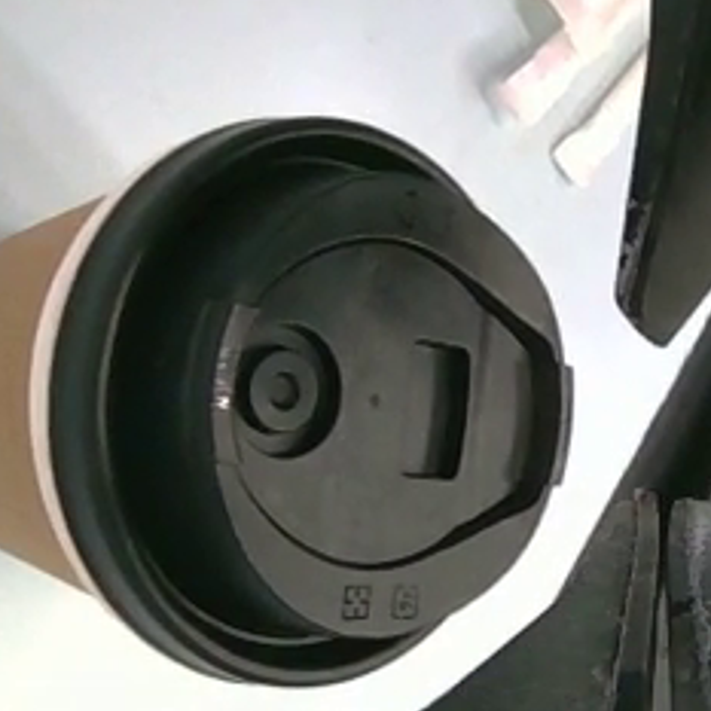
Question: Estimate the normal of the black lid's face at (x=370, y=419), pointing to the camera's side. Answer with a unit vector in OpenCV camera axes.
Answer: [0.63, -0.02, -0.78]

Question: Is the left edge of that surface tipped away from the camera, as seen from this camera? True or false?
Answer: False

